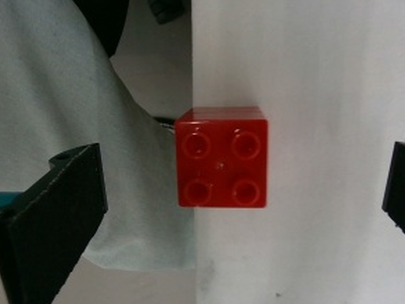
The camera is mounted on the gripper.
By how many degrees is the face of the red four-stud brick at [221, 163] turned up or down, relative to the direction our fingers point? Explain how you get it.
Normal (right, down, forward): x=-0.06, y=0.26, z=-0.96
Fingers: x=0.02, y=-0.32, z=0.95
Result: Up by 4°.

